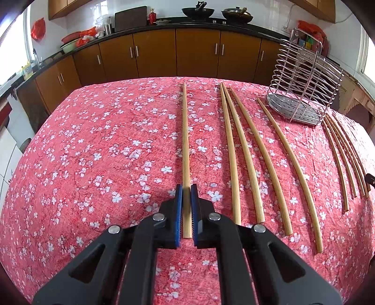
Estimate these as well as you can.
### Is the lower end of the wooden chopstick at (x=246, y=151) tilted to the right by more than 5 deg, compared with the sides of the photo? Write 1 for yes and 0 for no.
1

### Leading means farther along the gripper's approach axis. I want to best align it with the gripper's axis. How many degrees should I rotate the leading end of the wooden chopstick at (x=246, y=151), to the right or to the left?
turn it left by 2 deg

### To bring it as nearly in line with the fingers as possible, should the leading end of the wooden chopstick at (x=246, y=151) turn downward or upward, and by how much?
turn it down by 36 deg

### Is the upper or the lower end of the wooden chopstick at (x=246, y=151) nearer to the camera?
lower

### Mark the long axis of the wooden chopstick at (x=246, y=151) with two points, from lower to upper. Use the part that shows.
(x=261, y=222) and (x=222, y=82)

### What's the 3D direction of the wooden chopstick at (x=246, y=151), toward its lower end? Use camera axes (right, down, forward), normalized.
[-0.02, 0.78, -0.62]

